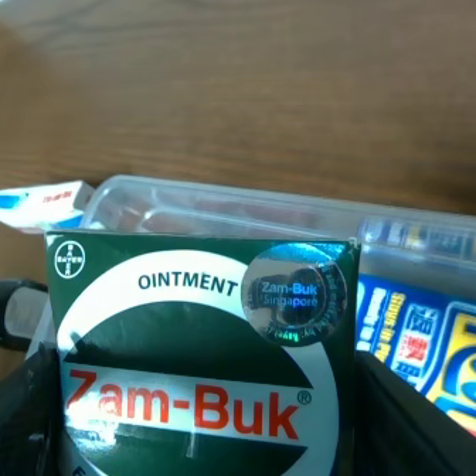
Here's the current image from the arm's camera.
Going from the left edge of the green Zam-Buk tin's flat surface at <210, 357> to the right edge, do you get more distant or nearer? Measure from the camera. Nearer
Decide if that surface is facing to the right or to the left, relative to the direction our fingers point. Left
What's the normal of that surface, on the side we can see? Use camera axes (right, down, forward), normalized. (-0.11, -0.01, -0.99)
